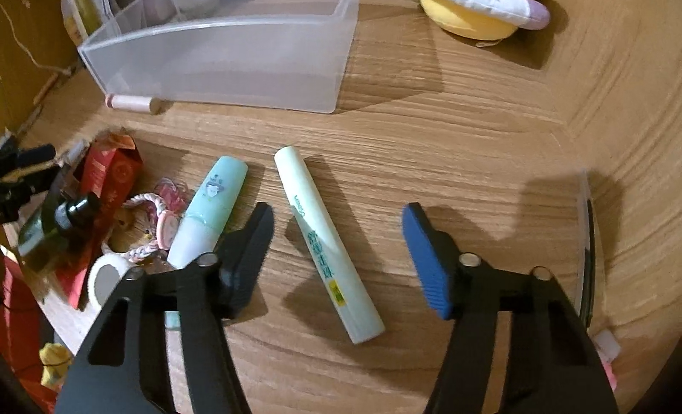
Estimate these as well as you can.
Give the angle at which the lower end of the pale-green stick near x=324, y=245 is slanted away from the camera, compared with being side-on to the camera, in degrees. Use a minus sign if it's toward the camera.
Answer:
-17
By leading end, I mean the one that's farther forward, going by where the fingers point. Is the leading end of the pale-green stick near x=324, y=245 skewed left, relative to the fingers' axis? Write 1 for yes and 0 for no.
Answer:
1
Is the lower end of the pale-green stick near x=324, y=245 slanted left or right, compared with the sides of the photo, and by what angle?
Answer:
25 deg right.
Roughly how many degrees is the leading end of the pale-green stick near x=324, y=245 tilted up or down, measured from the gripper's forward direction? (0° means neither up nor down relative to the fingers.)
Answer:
38 deg up.
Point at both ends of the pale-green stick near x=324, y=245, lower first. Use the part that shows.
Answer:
x=372, y=339 and x=282, y=147
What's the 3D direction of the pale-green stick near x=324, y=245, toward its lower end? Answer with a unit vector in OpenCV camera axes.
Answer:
x=0.42, y=0.83, z=-0.35
